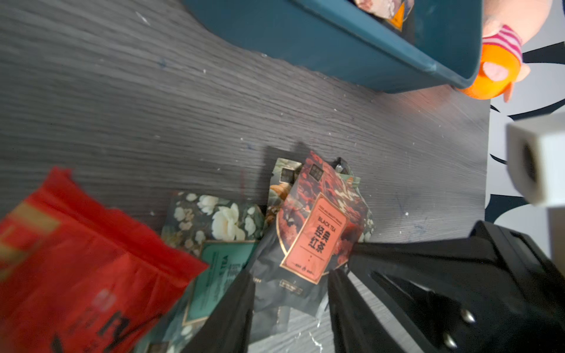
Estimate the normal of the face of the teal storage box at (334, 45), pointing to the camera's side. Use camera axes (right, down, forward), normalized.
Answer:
x=-0.11, y=0.96, z=0.24
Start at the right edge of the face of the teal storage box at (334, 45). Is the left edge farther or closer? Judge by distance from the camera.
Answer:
Farther.
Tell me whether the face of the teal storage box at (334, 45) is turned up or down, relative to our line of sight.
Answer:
Down.
